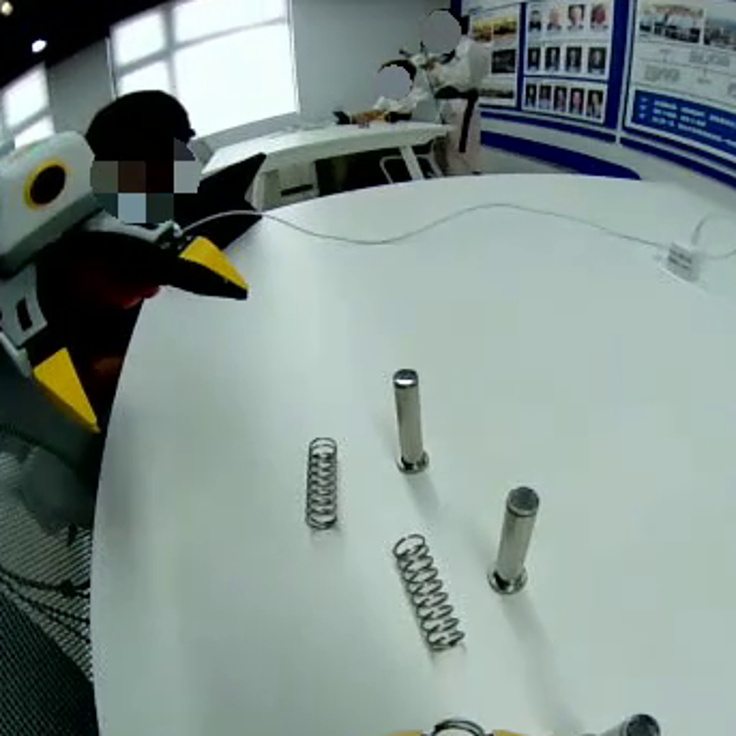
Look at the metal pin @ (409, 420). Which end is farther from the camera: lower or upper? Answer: The lower end.
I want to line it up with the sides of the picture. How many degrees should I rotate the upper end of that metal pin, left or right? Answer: Turn it right by 6 degrees.
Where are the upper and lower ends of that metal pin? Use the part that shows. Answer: (404, 369) and (414, 471)
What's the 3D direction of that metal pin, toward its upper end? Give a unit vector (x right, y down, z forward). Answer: [-0.14, -0.80, -0.59]
